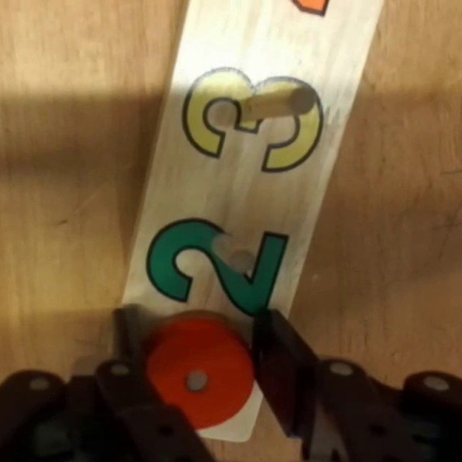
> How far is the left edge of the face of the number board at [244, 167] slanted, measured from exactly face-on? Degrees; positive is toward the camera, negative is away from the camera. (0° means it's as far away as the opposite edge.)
17
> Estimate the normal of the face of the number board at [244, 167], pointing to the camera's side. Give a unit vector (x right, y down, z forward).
(0.26, 0.18, -0.95)
